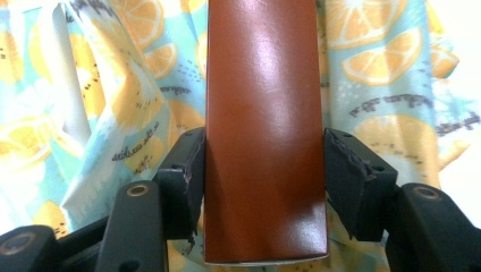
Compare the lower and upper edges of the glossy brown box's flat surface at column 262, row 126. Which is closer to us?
the lower edge
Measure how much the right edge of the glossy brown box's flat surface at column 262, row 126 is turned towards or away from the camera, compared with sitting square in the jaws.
away from the camera by 1 degree
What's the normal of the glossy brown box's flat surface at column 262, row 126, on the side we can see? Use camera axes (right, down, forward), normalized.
x=0.02, y=-0.17, z=-0.98
